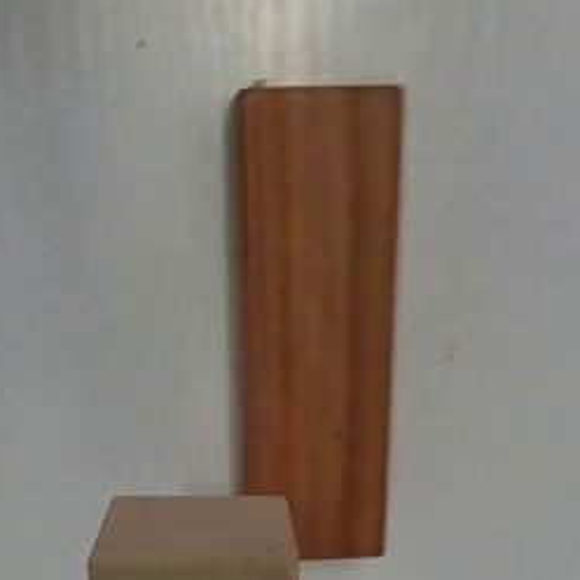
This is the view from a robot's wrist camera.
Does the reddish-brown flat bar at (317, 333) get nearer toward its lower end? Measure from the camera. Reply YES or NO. NO
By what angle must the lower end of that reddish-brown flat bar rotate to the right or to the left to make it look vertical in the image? turn it 1 degree to the left
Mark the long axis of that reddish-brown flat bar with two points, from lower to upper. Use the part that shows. (321, 559) and (313, 83)
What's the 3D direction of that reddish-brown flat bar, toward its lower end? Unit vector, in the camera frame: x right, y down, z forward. (0.04, 0.99, 0.10)
